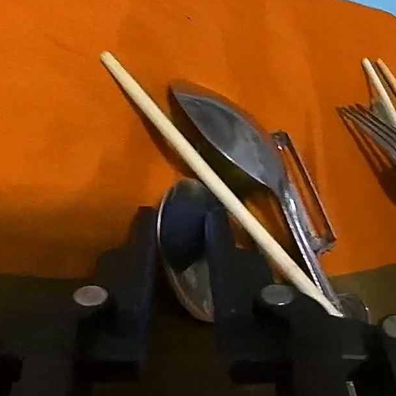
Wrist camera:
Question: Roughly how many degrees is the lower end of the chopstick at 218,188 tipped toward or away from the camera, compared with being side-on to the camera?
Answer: 4° toward.

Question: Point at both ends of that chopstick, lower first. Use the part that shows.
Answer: 335,320 and 101,53

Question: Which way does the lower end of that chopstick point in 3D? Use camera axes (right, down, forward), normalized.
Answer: [0.65, 0.76, -0.07]

